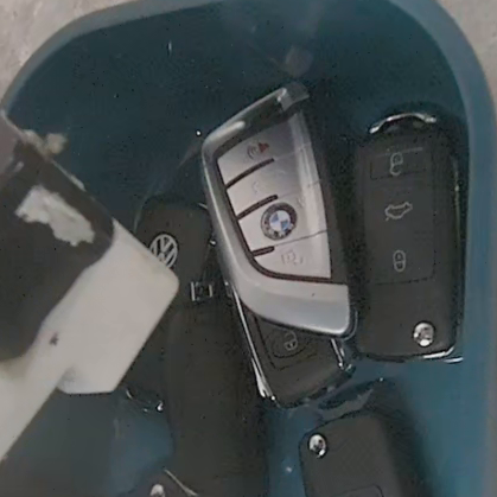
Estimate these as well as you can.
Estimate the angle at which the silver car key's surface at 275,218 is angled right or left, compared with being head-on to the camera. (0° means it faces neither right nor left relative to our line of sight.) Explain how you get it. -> Normal (right, down, forward): (-0.39, -0.38, -0.84)
Result: left by 24°
